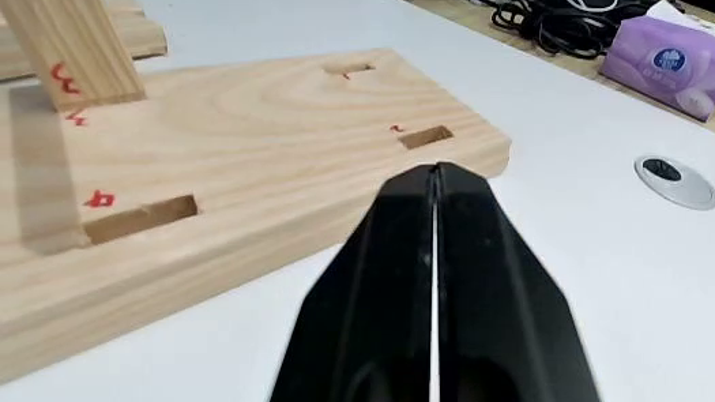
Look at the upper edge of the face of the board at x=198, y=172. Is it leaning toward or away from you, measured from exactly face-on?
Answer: away
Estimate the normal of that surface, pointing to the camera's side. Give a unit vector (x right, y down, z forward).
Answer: [0.08, -0.72, -0.69]
